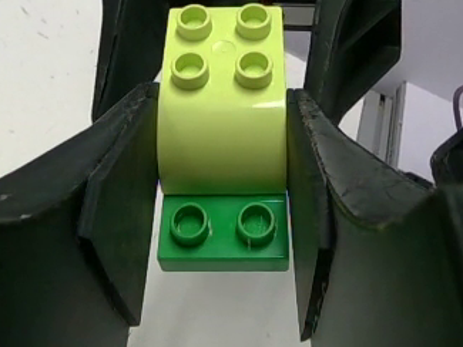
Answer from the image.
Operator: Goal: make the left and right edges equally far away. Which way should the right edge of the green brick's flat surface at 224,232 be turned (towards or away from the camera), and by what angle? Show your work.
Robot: Normal (right, down, forward): (-0.05, -0.45, -0.89)
Result: turn it 4 degrees away from the camera
